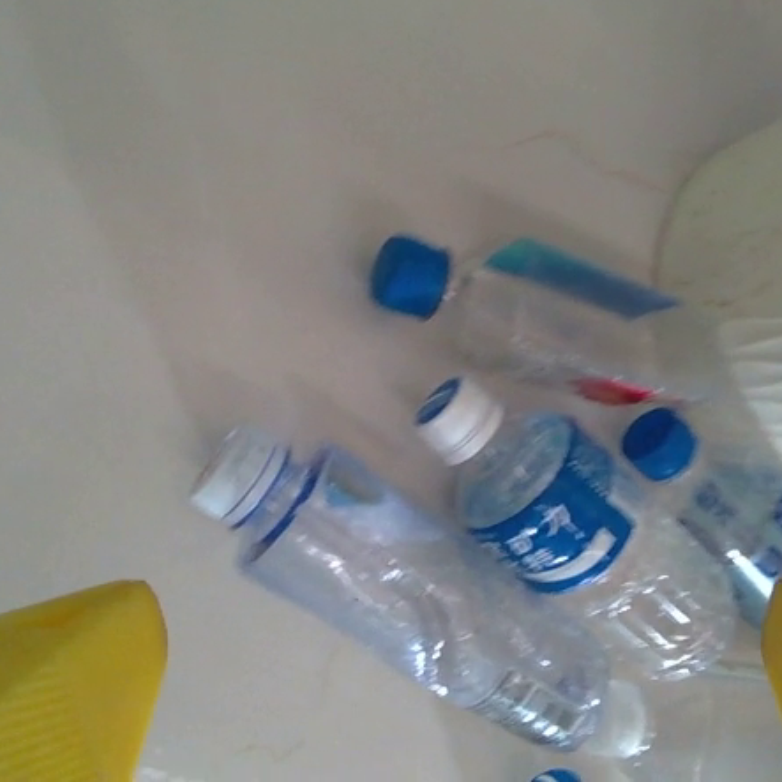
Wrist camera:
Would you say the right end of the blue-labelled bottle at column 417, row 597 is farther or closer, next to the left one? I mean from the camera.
Farther
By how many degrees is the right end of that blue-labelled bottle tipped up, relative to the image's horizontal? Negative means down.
-33
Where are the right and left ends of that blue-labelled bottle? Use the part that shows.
column 645, row 745 and column 210, row 460
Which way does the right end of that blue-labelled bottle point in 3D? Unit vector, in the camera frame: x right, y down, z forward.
[0.79, 0.59, 0.20]
